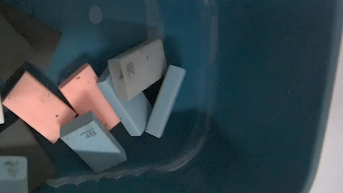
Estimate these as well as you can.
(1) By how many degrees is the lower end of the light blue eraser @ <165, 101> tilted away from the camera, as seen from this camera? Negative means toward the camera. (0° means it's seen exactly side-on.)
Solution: 4
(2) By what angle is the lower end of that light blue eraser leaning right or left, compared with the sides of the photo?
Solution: Left by 21°
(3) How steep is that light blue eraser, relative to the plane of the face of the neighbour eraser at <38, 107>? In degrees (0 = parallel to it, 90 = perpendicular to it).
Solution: 0°
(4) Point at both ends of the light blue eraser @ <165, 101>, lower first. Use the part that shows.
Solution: <152, 135> and <178, 67>
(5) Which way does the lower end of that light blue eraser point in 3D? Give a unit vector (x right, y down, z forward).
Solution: (-0.35, 0.94, 0.04)
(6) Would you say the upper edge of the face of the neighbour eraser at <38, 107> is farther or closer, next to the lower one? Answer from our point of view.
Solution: Closer
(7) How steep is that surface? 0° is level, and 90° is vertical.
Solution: 1°
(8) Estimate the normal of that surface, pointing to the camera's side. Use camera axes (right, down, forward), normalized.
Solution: (0.57, 0.24, -0.79)
